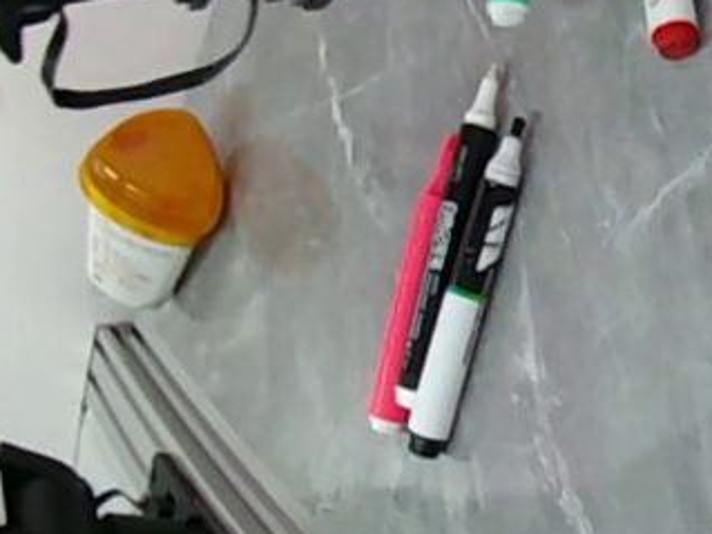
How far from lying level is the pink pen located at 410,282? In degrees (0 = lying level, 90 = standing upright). 2 degrees.
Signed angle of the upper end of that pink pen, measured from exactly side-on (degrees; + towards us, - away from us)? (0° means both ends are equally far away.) 0
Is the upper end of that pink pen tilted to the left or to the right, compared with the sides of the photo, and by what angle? To the right by 14 degrees.
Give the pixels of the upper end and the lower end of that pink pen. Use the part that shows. 449,133 and 375,431
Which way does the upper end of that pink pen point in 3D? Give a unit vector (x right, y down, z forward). [0.26, -0.97, 0.00]
